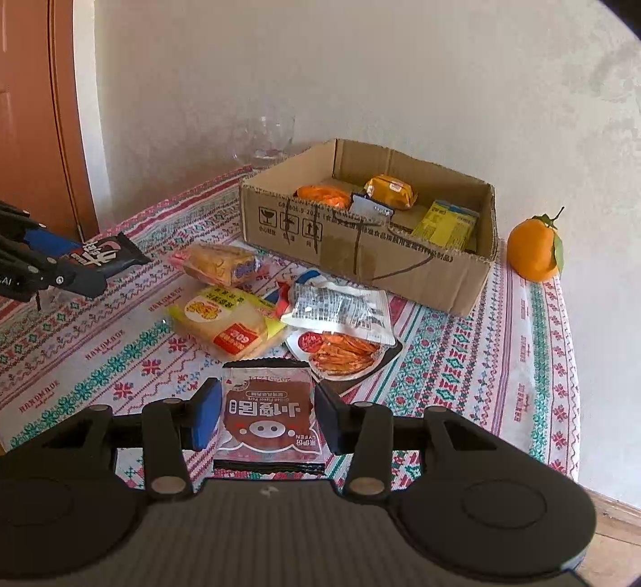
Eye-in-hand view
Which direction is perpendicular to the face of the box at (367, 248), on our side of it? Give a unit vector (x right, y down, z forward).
[-0.43, 0.56, -0.71]
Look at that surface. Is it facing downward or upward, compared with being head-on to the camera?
down
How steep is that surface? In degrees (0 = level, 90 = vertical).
87°
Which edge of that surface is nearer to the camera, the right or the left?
right
